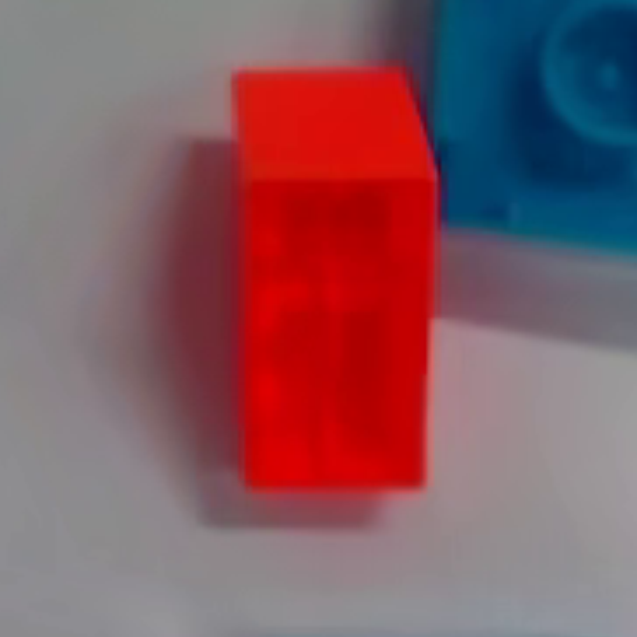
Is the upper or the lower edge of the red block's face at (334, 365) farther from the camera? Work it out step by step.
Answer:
Normal (right, down, forward): (0.09, 0.44, -0.89)
Result: the lower edge
